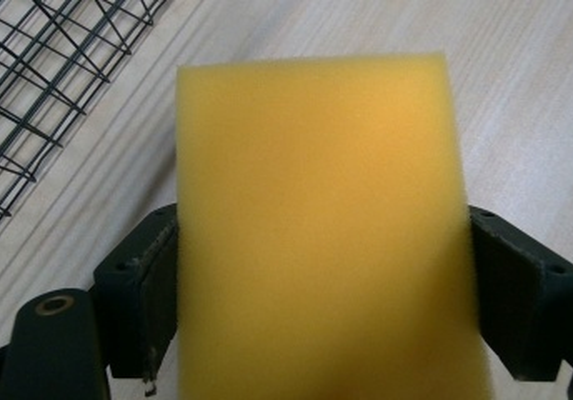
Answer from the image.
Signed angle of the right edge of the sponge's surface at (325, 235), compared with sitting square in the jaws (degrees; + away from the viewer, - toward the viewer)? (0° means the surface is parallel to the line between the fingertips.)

0

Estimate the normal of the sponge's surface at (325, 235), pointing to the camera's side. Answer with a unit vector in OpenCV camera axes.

(-0.01, -0.13, -0.99)

